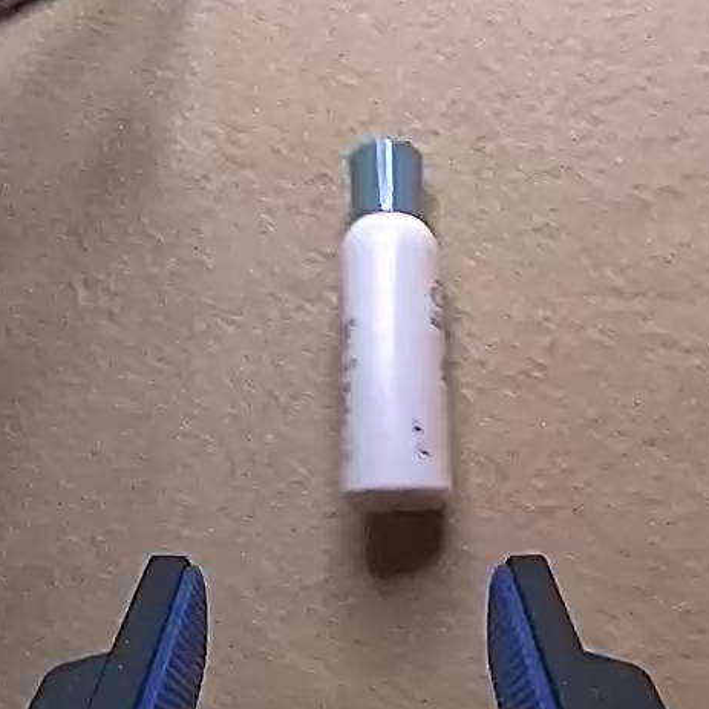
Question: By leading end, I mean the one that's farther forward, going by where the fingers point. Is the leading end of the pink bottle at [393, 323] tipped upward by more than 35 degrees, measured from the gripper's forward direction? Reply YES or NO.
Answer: YES

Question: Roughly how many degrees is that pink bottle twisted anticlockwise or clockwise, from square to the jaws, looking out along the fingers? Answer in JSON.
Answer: {"direction": "none", "degrees": 0}

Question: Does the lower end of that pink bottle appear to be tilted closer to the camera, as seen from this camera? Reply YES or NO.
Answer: YES

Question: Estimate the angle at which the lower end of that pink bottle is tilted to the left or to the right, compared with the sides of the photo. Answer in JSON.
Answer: {"direction": "right", "degrees": 2}

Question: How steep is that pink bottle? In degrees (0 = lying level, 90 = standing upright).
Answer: 7 degrees

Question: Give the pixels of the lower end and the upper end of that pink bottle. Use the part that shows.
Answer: [397, 508] and [387, 138]

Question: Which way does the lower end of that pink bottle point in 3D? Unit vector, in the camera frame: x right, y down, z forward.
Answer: [0.01, 0.91, -0.42]

